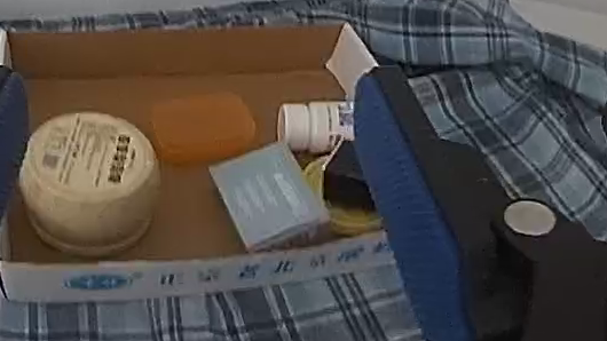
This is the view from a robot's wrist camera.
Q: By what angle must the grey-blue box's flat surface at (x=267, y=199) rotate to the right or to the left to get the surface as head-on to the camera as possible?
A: turn it right by 10°
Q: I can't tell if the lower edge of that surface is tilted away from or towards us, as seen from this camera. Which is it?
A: towards
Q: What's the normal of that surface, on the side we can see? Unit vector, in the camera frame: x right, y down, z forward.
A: (-0.12, -0.62, -0.78)
